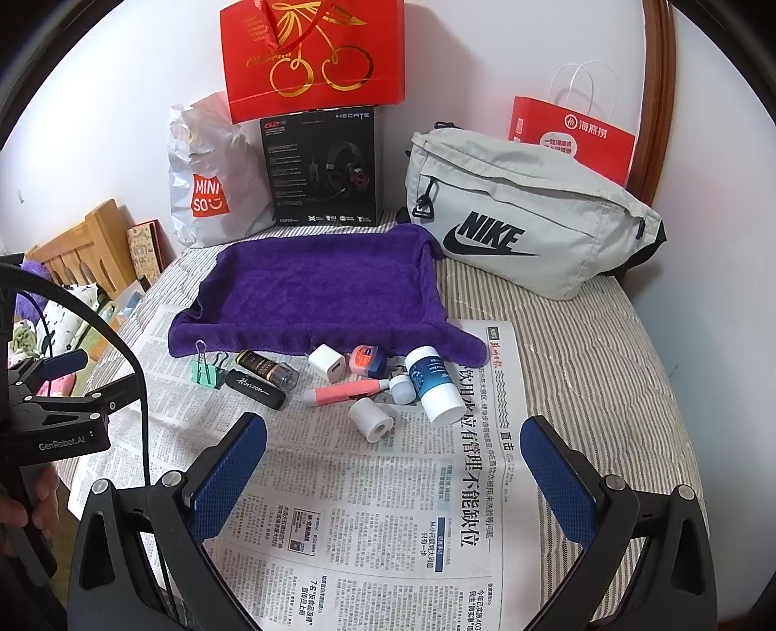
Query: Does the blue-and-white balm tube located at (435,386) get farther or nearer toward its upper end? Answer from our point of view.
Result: Farther.
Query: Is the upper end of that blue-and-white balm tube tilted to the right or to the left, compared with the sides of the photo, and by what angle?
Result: To the left by 23°.
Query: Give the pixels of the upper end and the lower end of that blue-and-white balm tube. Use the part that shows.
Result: (418,348) and (451,424)
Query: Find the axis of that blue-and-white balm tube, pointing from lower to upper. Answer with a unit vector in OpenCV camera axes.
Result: [-0.27, -0.69, 0.67]
